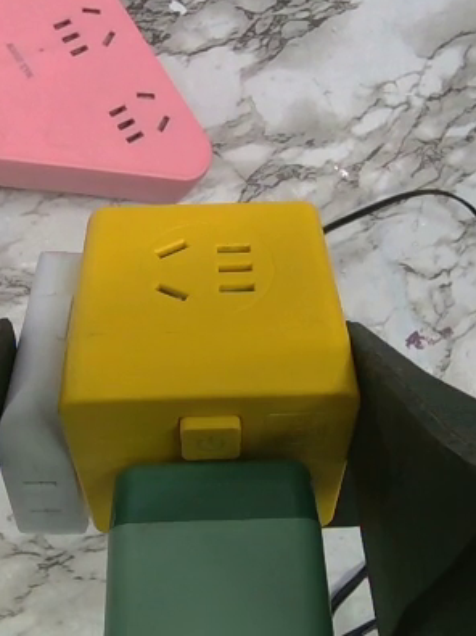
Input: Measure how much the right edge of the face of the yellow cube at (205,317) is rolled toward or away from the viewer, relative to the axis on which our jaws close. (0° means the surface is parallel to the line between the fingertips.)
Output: 1° toward
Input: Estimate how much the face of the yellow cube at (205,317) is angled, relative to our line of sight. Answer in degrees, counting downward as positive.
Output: -42
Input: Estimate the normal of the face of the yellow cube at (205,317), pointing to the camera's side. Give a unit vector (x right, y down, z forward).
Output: (0.02, -0.67, -0.74)
